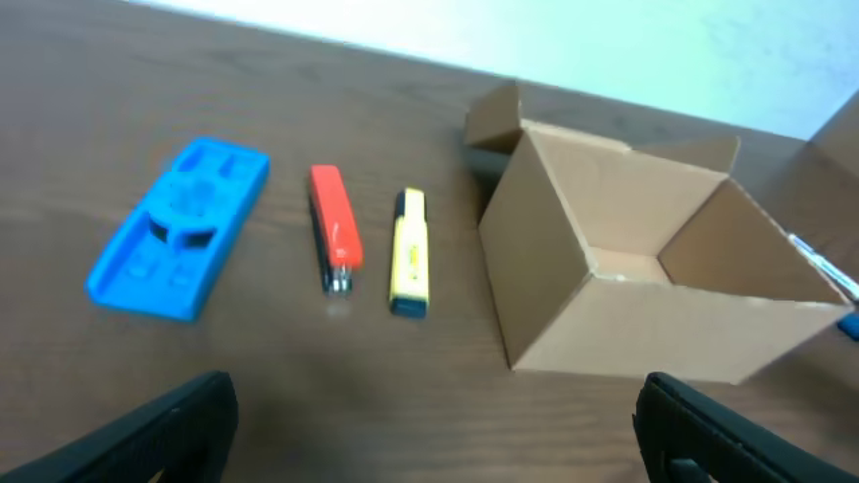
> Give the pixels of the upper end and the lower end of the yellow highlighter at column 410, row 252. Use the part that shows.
column 410, row 188 and column 411, row 317
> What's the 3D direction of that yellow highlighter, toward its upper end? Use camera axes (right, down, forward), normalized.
[-0.04, -0.72, 0.70]
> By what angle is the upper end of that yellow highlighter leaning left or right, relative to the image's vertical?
Left by 1°.
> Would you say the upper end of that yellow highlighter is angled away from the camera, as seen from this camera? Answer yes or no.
Yes.
